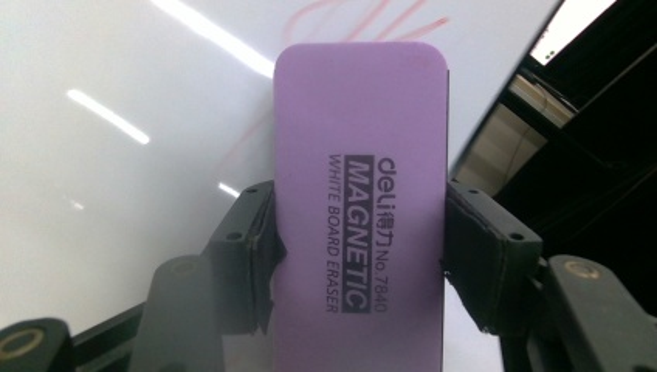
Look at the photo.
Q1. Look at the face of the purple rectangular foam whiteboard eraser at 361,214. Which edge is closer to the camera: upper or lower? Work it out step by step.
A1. Normal (right, down, forward): x=-0.02, y=0.08, z=-1.00
Result: the upper edge

